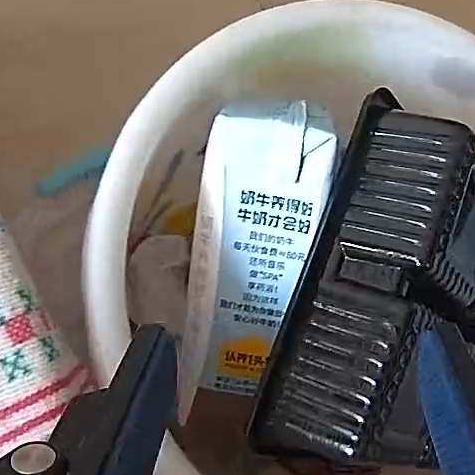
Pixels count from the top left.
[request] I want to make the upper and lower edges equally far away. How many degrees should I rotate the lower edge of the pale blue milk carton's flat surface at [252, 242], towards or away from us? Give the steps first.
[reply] Normal (right, down, forward): x=-0.14, y=0.09, z=-0.99
Result: turn it 6° towards us
